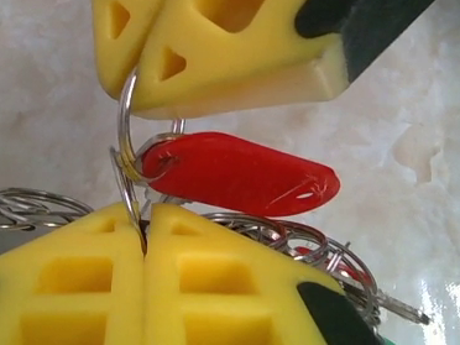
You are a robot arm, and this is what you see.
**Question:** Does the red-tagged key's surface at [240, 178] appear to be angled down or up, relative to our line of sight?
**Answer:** Down.

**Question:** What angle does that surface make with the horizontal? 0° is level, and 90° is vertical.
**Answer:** 79 deg.

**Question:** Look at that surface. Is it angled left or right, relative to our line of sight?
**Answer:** Right.

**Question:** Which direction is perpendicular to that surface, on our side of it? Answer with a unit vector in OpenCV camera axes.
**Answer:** (0.35, 0.69, -0.63)

